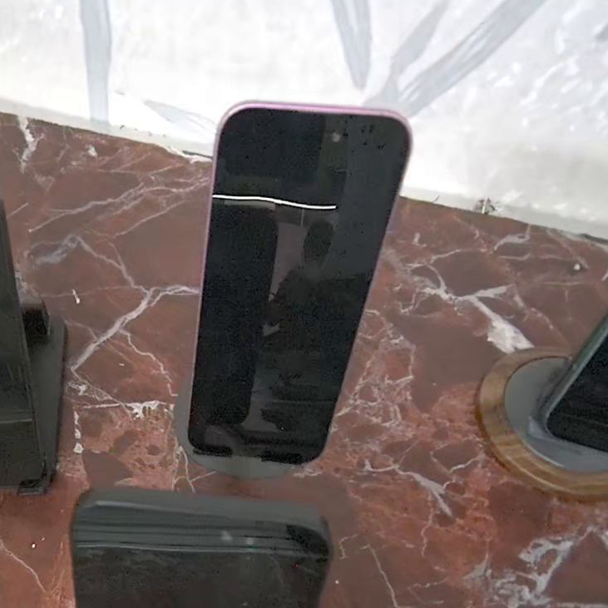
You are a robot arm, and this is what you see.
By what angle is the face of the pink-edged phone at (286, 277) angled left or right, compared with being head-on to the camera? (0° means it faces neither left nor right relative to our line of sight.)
5 deg right
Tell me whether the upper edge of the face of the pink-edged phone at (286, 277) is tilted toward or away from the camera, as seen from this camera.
toward
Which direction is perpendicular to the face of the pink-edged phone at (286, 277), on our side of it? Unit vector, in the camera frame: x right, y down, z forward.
(0.11, 0.38, -0.92)
